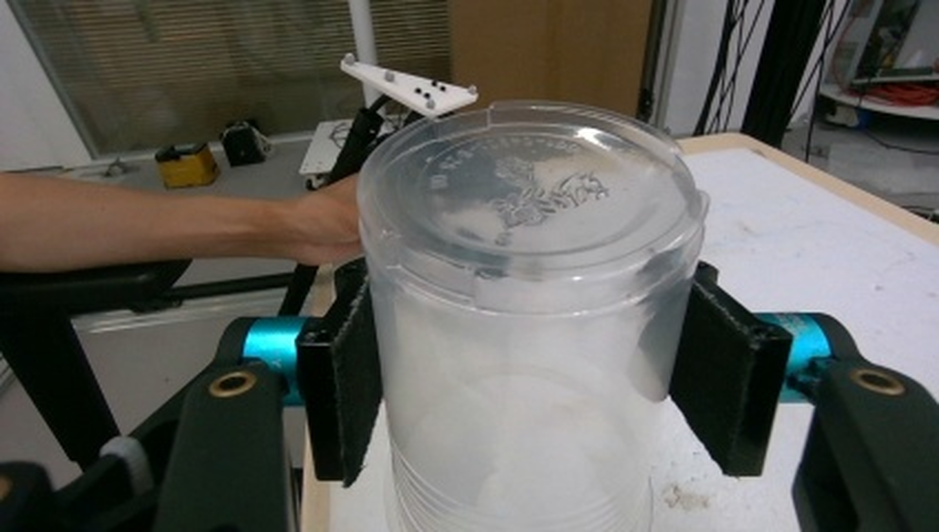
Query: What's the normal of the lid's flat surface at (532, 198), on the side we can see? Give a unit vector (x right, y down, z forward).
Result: x=-0.03, y=-0.73, z=-0.68
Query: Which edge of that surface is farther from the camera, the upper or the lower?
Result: the upper edge
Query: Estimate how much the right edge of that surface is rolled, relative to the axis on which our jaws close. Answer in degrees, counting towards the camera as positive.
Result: 2
